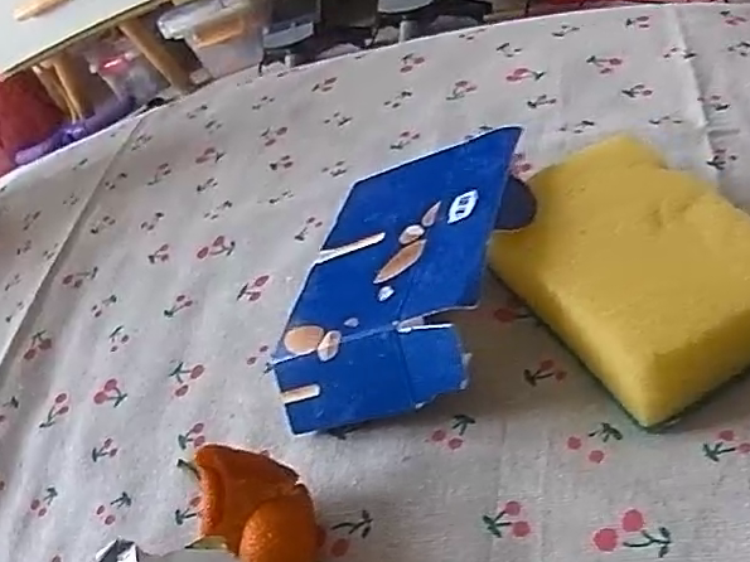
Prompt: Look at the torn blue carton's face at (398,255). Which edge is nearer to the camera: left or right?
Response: right

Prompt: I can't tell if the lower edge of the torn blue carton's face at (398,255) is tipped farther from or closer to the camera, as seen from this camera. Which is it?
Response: closer

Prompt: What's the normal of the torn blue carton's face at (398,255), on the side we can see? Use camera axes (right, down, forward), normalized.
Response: [-0.57, -0.67, -0.48]

